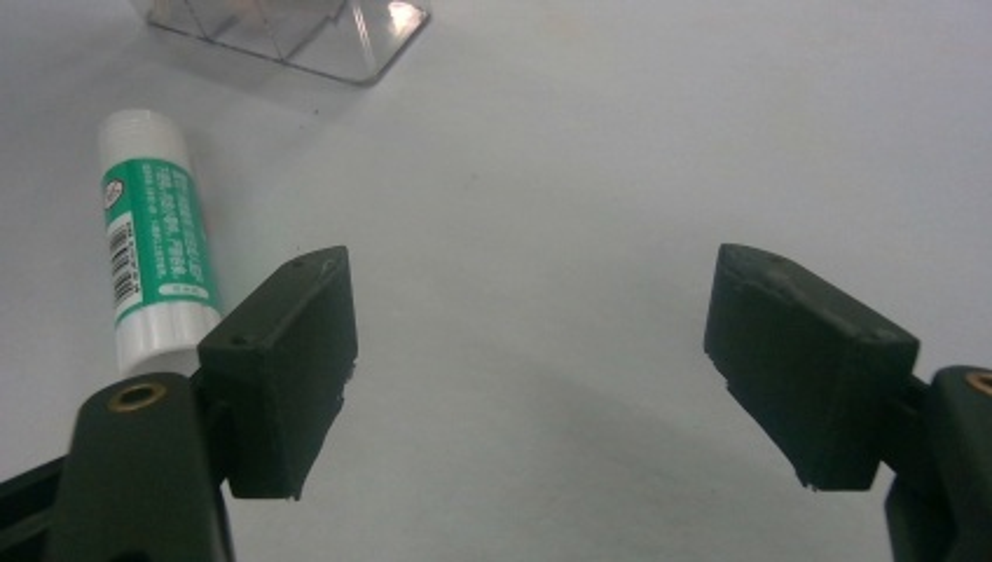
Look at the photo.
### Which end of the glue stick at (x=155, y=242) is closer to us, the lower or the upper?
lower

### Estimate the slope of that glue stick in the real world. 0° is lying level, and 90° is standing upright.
0°

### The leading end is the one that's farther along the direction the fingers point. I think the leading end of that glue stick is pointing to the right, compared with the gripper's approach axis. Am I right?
nope

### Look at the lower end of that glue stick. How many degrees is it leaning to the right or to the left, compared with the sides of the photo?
6° right

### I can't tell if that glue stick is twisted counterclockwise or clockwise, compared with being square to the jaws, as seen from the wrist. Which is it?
CCW

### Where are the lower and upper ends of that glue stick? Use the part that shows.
(x=169, y=368) and (x=141, y=110)

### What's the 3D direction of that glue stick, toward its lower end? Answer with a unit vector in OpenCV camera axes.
(0.40, 0.78, -0.48)

